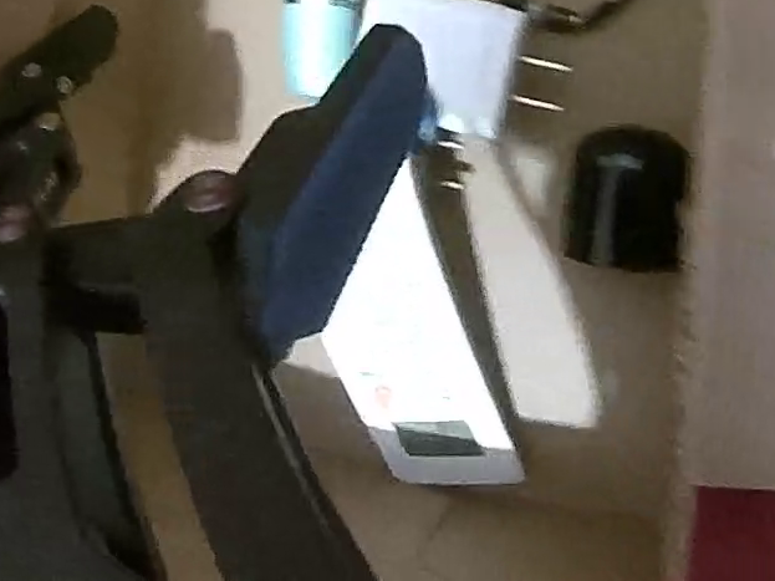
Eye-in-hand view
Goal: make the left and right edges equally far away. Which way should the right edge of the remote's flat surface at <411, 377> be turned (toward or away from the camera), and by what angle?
Turn it 16° away from the camera.
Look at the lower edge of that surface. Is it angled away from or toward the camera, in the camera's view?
Away from the camera.
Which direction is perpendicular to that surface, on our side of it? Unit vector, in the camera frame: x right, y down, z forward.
x=-0.25, y=0.55, z=-0.80
